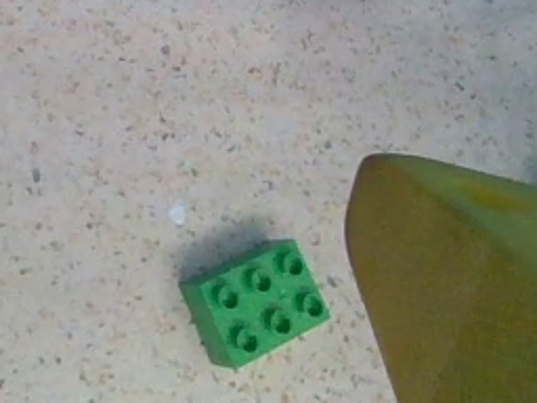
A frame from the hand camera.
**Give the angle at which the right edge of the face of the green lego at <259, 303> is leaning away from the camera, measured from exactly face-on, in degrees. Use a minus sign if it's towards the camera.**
28

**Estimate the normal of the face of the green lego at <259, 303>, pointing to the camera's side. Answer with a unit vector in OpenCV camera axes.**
(0.48, -0.13, -0.87)

